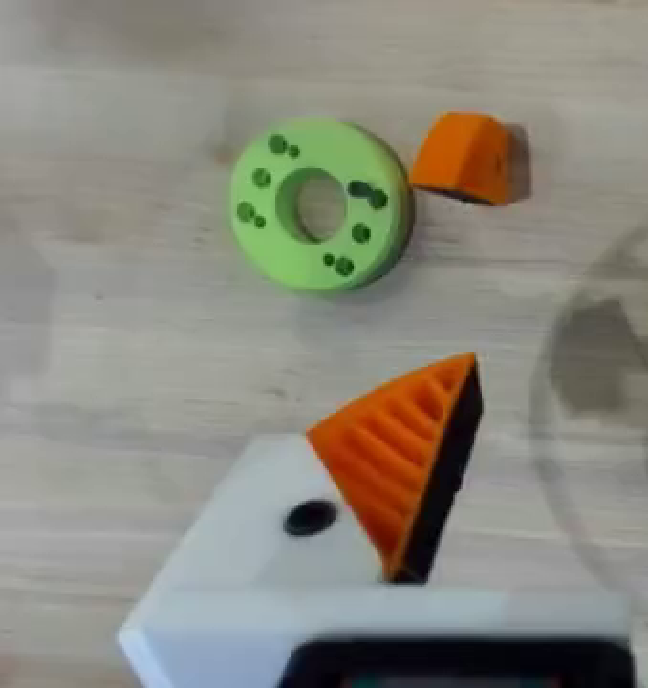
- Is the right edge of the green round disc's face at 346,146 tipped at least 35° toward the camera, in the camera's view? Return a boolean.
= false
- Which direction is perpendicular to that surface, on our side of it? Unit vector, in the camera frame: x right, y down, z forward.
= [-0.44, 0.12, -0.89]
